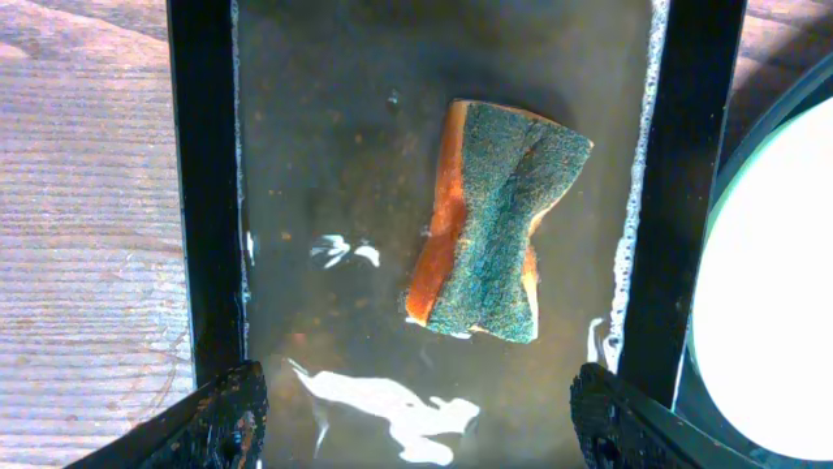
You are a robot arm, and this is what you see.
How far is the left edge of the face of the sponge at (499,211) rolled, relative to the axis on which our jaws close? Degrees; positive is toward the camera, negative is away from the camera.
6
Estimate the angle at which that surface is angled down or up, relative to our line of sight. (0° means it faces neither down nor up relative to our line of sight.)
down by 7 degrees
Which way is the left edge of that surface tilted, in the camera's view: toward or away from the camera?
toward
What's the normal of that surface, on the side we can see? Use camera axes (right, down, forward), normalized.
(0.09, 0.17, -0.98)
